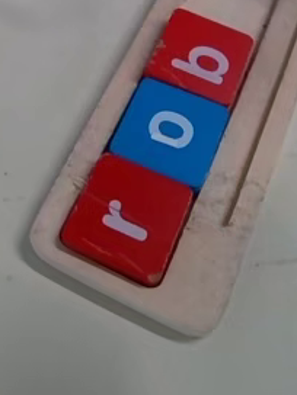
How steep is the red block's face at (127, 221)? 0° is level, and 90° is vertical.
3 degrees.
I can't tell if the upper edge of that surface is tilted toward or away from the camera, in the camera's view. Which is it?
Away from the camera.
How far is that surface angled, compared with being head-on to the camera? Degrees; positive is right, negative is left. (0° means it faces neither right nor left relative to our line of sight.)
4
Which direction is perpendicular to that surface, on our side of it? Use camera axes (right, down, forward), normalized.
(0.10, -0.29, -0.95)
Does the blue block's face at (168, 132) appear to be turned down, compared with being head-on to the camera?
No.
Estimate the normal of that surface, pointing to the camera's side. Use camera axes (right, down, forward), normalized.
(0.13, -0.34, -0.93)
